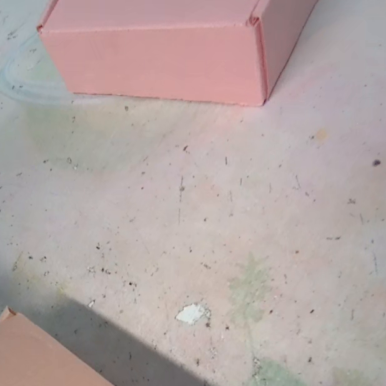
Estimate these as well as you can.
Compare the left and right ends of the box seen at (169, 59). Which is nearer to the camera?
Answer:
the right end
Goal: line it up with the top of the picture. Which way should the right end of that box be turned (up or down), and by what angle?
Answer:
turn it 1° up
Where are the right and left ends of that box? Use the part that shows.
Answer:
(302, 62) and (40, 56)
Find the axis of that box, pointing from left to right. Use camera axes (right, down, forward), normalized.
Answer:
(0.86, 0.17, -0.47)
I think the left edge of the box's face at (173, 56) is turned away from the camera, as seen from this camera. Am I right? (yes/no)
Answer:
yes
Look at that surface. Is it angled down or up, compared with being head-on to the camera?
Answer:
down
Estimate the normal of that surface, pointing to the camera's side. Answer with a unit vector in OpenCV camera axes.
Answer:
(-0.44, 0.74, -0.52)
